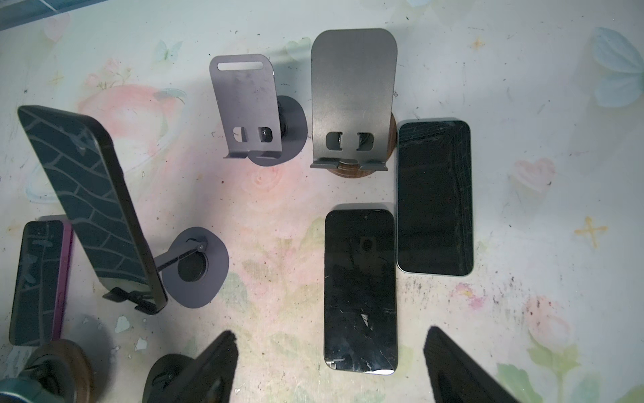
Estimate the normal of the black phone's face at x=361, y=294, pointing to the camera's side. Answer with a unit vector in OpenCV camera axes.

(-0.20, -0.18, -0.96)

